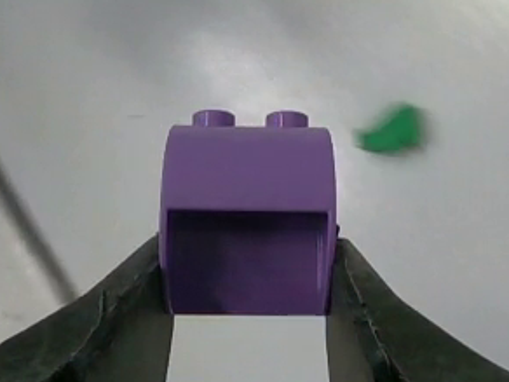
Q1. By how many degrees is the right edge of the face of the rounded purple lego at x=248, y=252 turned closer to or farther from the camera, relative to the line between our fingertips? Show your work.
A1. Normal (right, down, forward): [0.03, 0.19, -0.98]
Line between the fingertips: [1.00, 0.00, -0.04]
Result: 4 degrees farther from the camera

